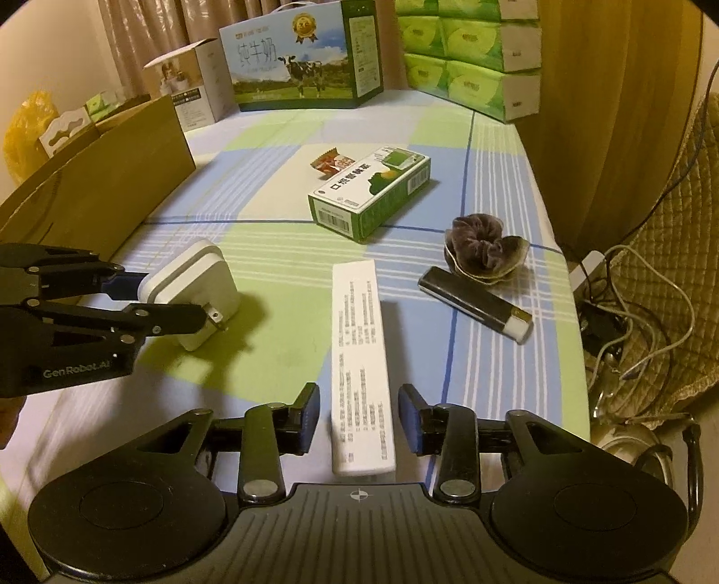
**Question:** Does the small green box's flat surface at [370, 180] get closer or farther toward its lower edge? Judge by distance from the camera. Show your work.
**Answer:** Normal (right, down, forward): (-0.07, -0.63, -0.78)
Result: Closer

